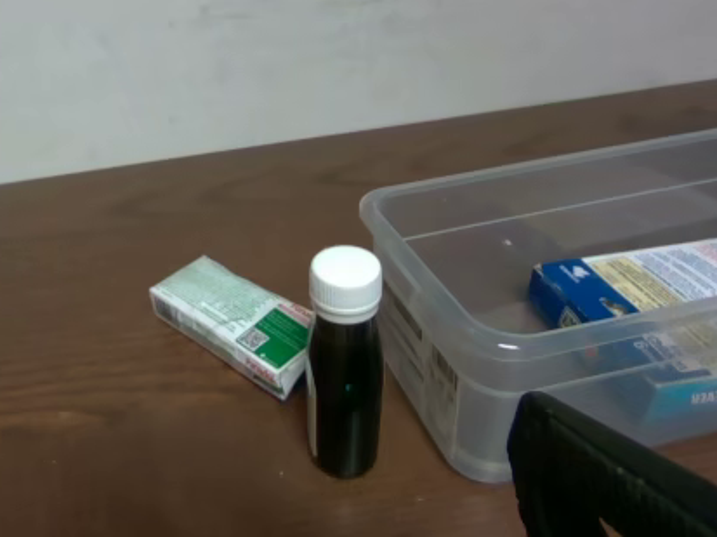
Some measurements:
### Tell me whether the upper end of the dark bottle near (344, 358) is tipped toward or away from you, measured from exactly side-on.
Toward me

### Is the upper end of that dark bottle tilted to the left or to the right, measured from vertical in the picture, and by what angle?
0°

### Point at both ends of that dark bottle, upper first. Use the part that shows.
(344, 247) and (344, 477)

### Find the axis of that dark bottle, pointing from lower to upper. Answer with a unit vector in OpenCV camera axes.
(0.02, -0.88, -0.48)

